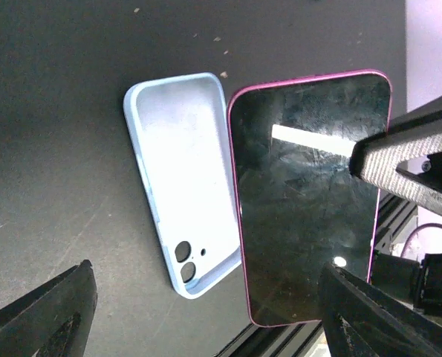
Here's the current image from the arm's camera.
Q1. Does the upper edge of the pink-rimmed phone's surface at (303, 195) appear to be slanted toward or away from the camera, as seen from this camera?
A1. Toward.

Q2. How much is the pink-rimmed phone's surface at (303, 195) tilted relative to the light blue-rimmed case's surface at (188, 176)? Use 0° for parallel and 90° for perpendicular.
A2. 43°.

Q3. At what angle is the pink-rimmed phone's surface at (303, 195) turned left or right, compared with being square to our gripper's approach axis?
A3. 3° right.

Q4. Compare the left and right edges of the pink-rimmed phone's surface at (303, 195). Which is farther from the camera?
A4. Right.

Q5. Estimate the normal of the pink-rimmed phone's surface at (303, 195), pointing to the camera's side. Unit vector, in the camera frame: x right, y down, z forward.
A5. (0.08, 0.40, -0.91)

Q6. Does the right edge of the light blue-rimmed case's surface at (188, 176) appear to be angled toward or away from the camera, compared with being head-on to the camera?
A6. Away.

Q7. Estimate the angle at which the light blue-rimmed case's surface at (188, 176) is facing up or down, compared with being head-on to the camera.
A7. 4° down.

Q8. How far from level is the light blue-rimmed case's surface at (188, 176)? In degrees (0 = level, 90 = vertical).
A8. 0°.

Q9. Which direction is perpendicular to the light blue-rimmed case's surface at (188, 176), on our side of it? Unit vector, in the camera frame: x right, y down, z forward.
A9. (0.70, 0.06, -0.71)

